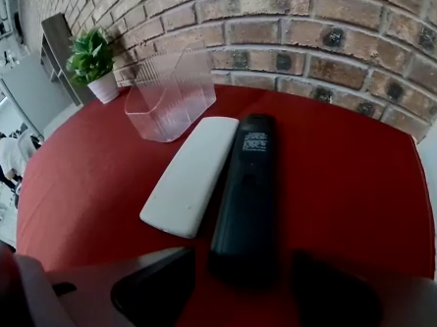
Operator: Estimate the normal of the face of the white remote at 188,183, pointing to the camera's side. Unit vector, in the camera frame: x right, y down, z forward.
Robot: [-0.19, -0.63, -0.75]
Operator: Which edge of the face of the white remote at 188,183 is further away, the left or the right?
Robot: Left
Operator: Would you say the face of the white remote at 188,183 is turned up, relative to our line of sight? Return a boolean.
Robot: True
